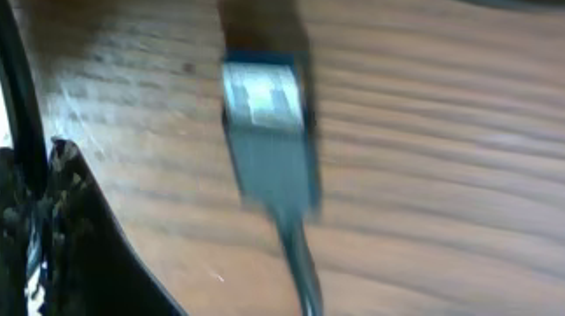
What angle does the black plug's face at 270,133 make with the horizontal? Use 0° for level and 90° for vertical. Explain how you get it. Normal (right, down, forward): [0.23, 0.72, -0.66]
Up: [0.30, 0.69, -0.66]
Result: 4°
